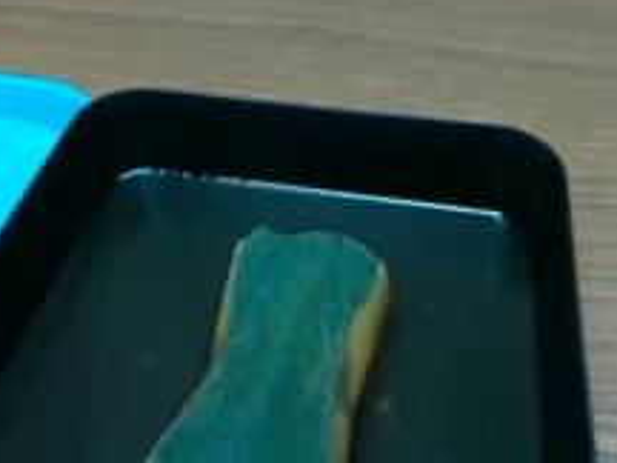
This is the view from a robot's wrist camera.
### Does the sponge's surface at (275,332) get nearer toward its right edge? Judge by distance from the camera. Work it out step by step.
Normal (right, down, forward): (-0.14, -0.73, -0.67)
Result: Yes.

